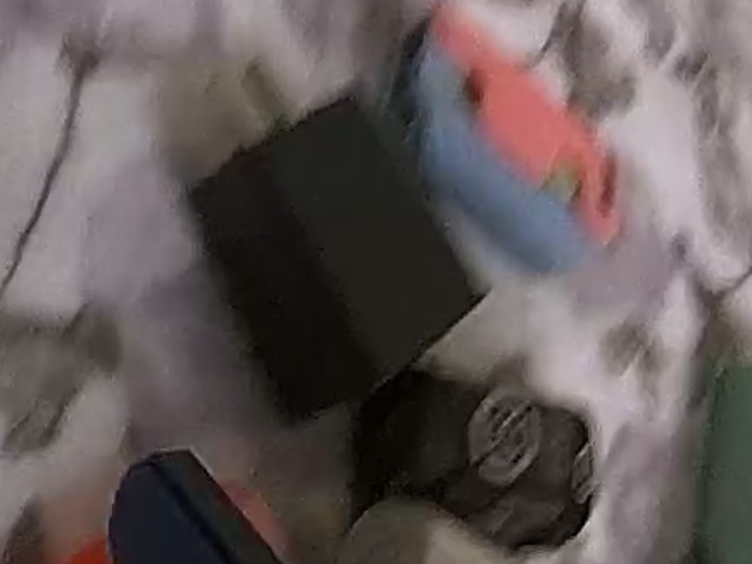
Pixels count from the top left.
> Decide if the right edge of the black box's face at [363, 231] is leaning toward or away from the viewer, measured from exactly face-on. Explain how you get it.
Normal (right, down, forward): (0.60, -0.35, -0.72)
Result: away
